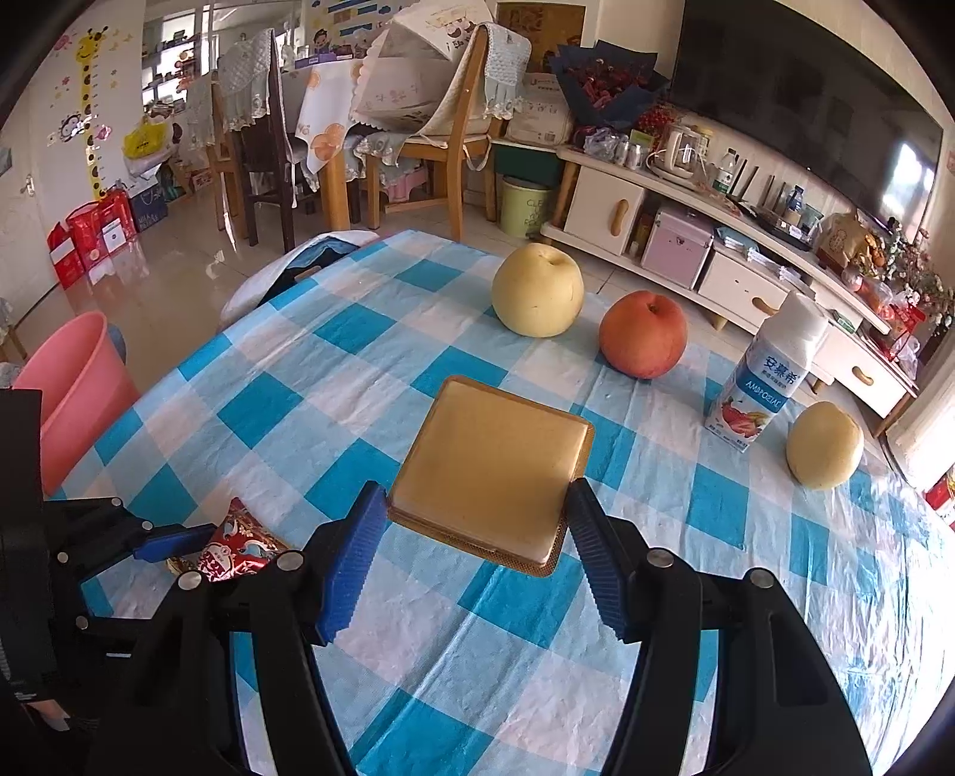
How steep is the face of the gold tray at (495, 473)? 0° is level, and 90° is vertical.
13°
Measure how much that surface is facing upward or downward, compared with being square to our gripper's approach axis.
44° up
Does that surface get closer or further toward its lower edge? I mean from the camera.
Closer
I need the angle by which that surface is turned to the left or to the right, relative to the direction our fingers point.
0°
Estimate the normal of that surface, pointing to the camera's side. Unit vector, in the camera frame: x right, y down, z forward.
[0.00, -0.50, -0.87]
